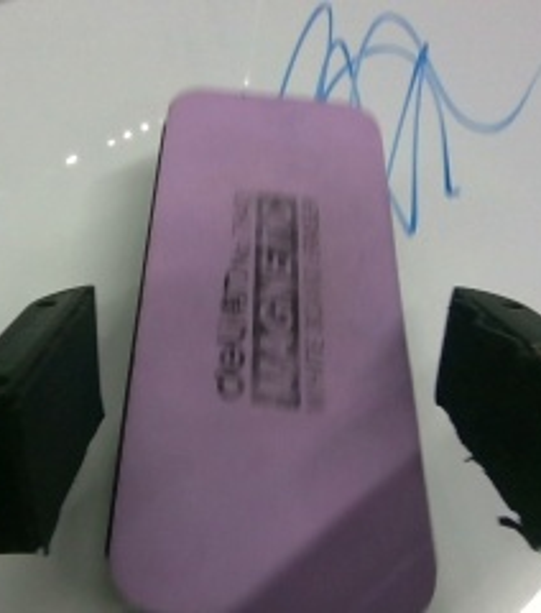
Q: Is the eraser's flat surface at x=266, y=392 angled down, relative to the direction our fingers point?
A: no
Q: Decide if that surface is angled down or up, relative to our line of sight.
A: up
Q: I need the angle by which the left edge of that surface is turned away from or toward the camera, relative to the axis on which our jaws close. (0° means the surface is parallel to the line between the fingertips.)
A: 4° toward
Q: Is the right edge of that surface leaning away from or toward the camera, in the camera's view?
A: away
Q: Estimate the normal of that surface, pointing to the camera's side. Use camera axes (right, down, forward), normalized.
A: [0.15, -0.41, -0.90]
